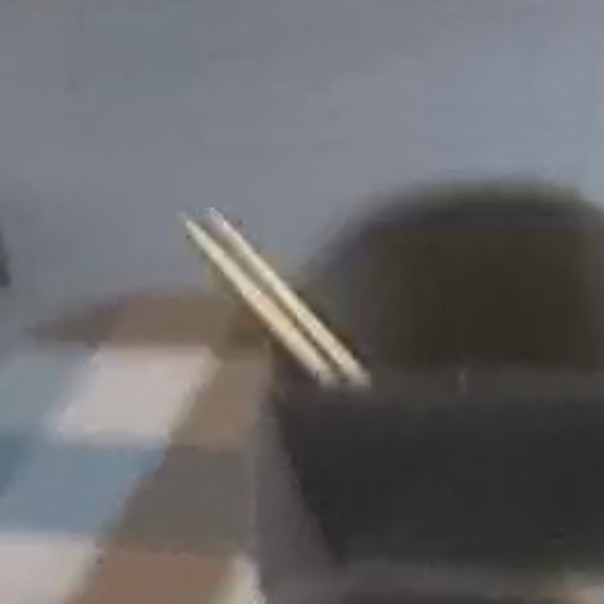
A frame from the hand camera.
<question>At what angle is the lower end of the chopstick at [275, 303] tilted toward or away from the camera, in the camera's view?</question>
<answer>Away from the camera by 7°</answer>
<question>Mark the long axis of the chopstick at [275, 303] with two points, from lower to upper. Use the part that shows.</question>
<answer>[356, 392] and [194, 214]</answer>
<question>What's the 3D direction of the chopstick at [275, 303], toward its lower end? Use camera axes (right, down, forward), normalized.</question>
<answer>[0.67, 0.73, 0.13]</answer>
